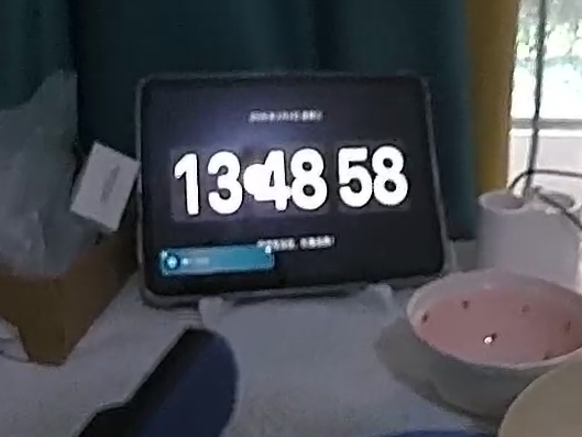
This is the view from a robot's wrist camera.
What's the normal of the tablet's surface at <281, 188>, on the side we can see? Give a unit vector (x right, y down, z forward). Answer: (0.10, -0.16, -0.98)
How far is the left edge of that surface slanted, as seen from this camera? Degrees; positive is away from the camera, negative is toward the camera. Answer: -5
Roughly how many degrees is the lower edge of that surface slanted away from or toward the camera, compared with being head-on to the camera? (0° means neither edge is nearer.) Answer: 11° toward the camera
